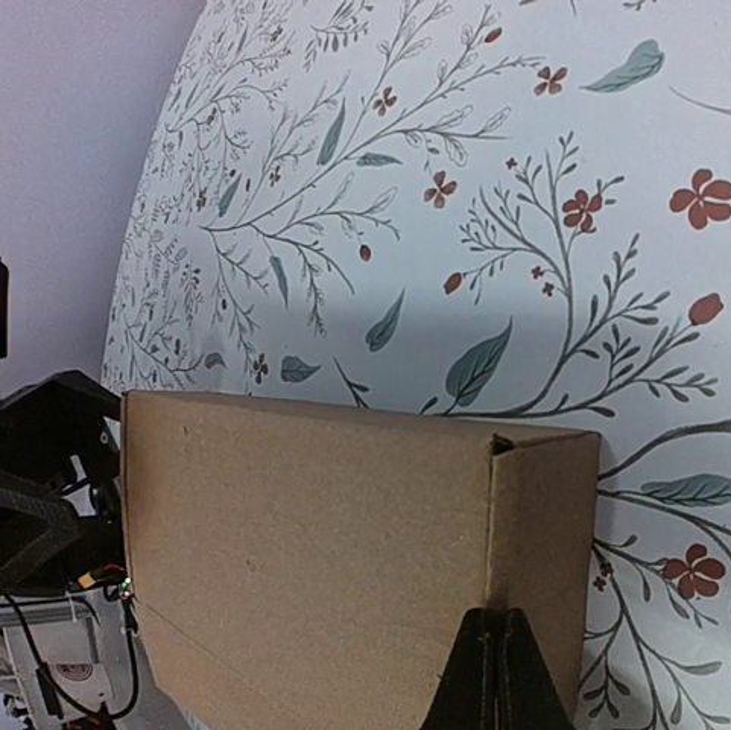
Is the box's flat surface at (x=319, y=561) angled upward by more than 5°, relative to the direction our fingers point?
Yes.
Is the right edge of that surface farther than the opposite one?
No.
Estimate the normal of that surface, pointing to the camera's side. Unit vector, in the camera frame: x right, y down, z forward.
[-0.66, -0.03, -0.75]
